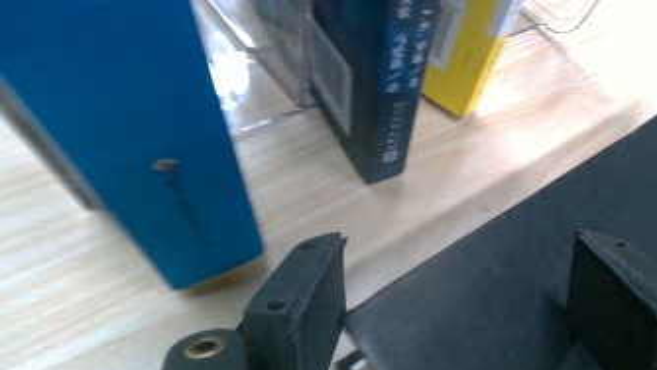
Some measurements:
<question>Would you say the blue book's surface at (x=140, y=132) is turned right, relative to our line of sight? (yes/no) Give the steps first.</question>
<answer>Normal (right, down, forward): (0.46, 0.68, -0.57)
Result: Yes.</answer>
